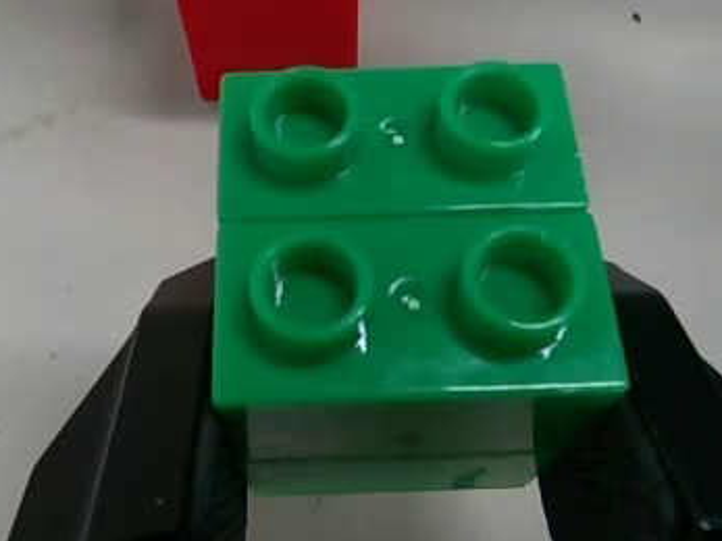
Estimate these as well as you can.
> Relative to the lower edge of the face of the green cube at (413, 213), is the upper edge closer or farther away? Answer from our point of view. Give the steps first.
Normal (right, down, forward): [0.03, -0.44, -0.90]
Result: Farther away
